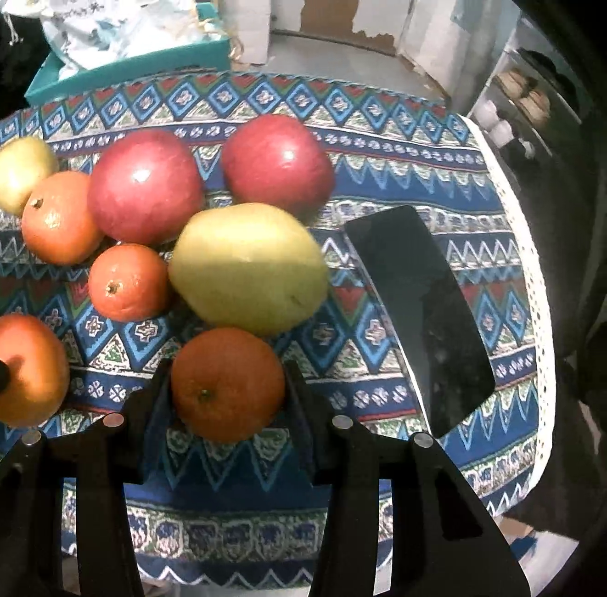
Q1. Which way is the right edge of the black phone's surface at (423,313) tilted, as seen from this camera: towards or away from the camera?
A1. away

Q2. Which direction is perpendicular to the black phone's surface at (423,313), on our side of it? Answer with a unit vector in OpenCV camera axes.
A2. x=0.18, y=-0.31, z=-0.94

